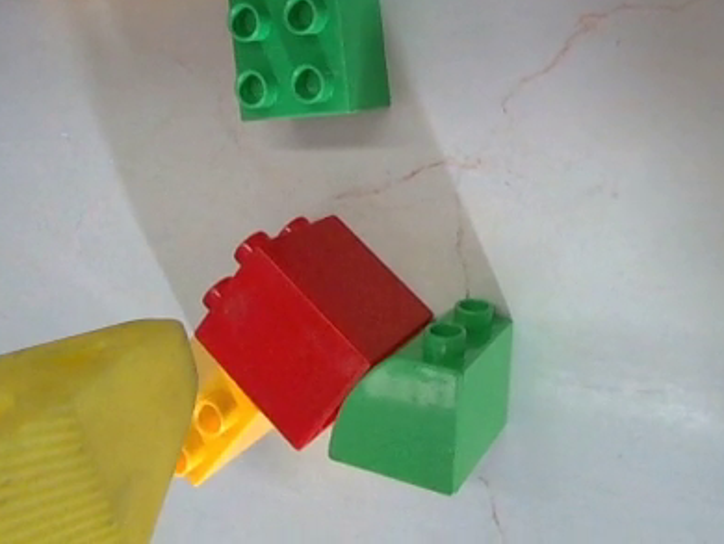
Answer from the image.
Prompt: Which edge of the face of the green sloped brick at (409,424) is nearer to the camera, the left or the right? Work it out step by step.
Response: Normal (right, down, forward): (-0.53, 0.28, -0.80)
Result: Right

